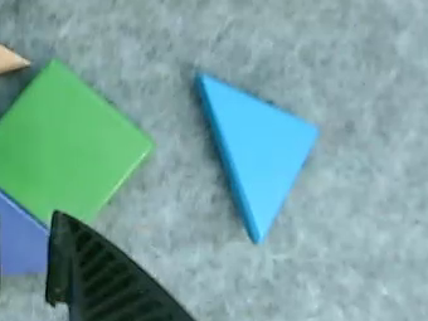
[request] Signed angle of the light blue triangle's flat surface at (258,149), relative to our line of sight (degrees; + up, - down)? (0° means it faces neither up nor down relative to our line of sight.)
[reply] -8
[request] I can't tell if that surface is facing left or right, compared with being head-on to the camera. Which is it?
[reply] Right.
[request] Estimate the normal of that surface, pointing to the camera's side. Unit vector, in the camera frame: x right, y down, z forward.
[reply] [0.31, 0.14, -0.94]
